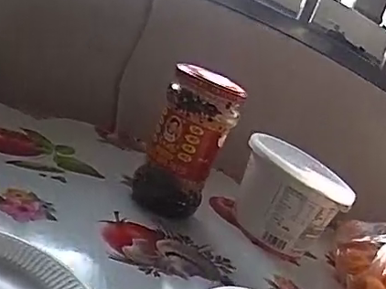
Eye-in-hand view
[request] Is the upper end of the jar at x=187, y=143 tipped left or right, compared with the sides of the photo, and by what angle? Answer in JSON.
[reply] {"direction": "right", "degrees": 23}
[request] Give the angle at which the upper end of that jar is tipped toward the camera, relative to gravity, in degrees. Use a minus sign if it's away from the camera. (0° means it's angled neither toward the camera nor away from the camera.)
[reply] -1
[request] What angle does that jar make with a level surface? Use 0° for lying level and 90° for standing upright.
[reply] 89 degrees
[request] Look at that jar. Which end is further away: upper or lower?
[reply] The lower end
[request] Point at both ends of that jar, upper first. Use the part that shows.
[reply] x=216, y=73 and x=155, y=213
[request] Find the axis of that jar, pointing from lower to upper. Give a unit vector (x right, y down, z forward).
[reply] [0.40, -0.88, -0.26]
